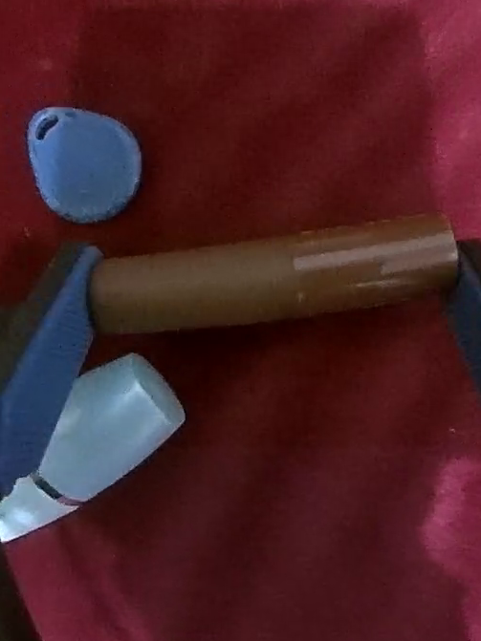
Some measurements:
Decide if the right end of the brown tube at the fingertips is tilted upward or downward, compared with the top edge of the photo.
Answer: Up
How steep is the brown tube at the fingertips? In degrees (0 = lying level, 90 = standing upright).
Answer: 3°
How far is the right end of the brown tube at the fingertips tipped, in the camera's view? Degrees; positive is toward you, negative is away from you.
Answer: 3
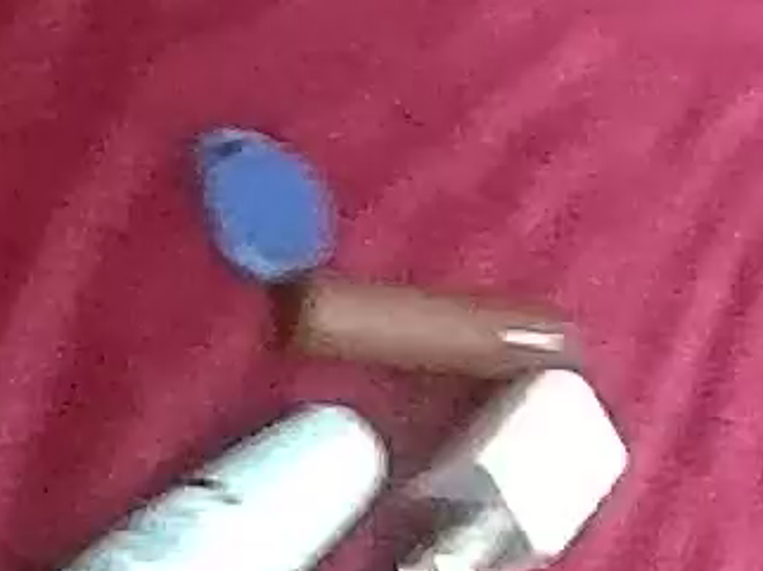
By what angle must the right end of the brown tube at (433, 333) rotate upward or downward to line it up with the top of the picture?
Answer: Turn it 7° up
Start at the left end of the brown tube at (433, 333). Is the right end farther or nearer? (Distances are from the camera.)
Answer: Farther
